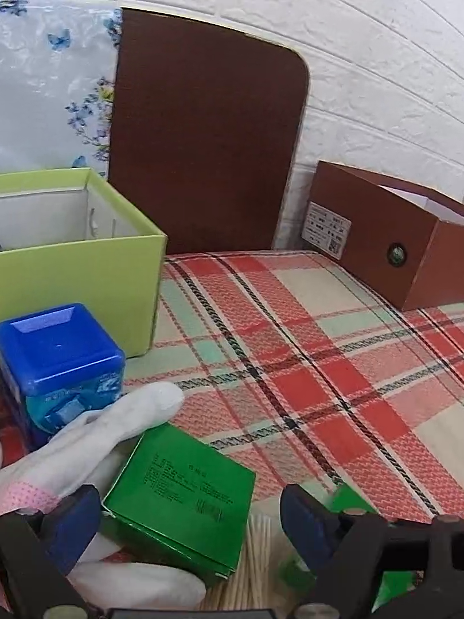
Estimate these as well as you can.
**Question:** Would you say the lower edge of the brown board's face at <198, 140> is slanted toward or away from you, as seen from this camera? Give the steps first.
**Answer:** Normal (right, down, forward): (0.52, 0.49, -0.70)
Result: Away

